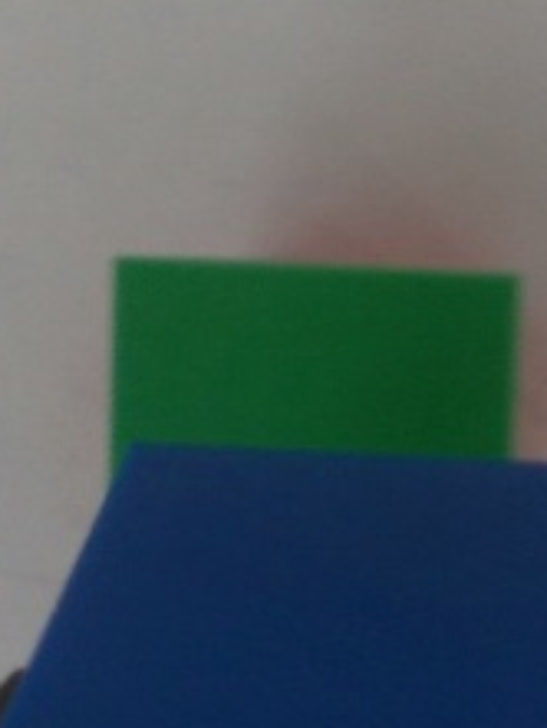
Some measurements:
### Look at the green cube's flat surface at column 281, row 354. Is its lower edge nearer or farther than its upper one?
nearer

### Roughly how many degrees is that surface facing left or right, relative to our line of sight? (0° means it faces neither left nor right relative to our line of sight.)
right by 4 degrees

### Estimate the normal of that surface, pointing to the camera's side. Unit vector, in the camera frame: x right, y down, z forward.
(0.06, -0.17, -0.98)

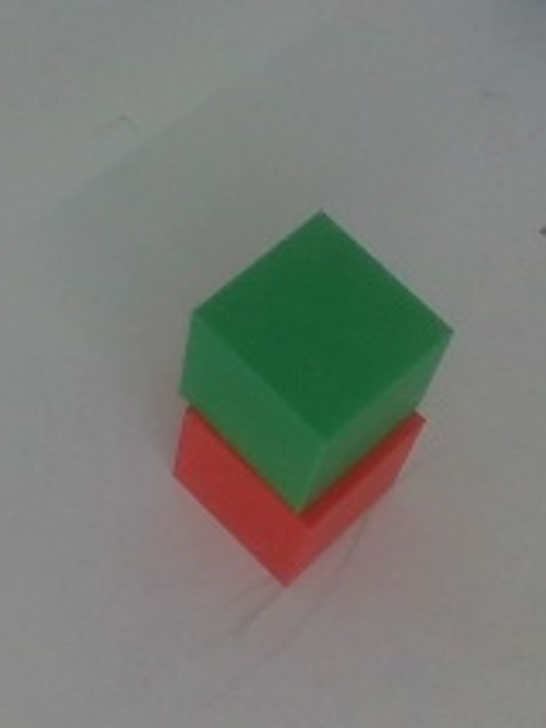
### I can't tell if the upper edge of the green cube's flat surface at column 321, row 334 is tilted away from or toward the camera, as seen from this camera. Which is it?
away

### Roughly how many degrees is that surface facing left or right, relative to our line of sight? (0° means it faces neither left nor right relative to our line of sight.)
right by 7 degrees

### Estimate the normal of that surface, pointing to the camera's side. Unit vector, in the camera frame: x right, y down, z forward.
(0.08, -0.29, -0.95)

